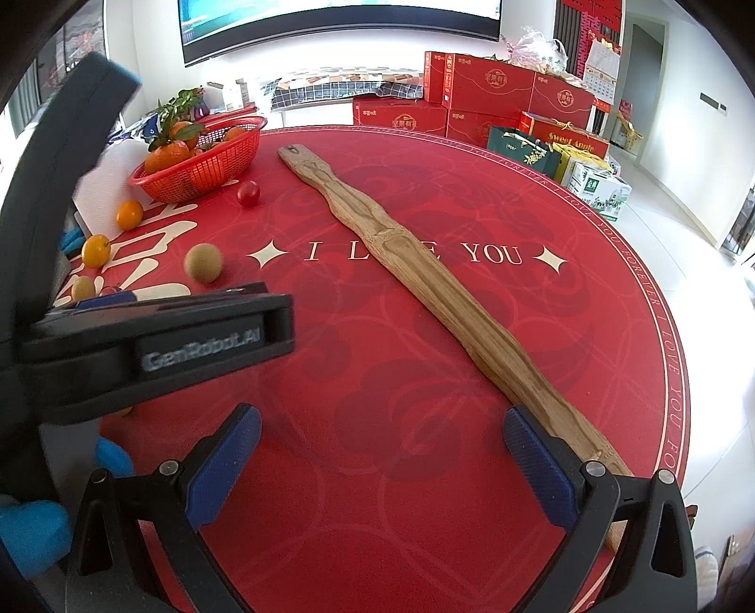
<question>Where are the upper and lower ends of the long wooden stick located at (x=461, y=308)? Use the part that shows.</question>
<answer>(x=279, y=149) and (x=616, y=488)</answer>
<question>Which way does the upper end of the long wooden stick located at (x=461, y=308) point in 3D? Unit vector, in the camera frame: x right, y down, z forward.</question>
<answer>(-0.54, -0.65, 0.54)</answer>
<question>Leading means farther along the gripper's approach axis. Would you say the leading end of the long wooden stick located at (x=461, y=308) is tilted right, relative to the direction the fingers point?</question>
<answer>No</answer>
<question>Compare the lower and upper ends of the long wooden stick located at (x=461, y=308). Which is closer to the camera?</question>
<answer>The lower end</answer>
